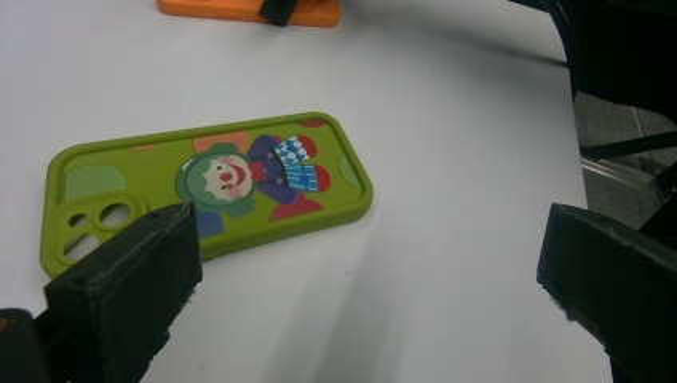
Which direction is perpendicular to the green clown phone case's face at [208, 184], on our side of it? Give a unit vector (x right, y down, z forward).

x=0.17, y=-0.60, z=-0.78

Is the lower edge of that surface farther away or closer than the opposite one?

closer

